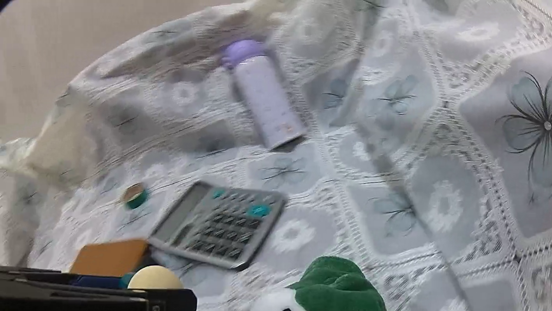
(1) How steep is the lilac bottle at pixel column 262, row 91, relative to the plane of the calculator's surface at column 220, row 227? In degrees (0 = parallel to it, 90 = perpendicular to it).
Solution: 55 deg
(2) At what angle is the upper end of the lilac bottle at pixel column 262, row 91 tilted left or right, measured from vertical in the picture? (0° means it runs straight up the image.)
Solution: left by 27 deg
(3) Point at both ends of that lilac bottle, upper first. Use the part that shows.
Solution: column 236, row 41 and column 288, row 141
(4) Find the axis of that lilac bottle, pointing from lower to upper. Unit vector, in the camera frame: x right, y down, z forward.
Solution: [-0.45, -0.89, 0.05]
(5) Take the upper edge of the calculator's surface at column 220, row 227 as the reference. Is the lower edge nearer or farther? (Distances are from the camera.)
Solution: nearer
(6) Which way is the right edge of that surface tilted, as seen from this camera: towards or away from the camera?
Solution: towards the camera
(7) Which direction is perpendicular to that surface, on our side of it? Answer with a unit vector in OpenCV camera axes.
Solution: [-0.20, -0.84, -0.50]
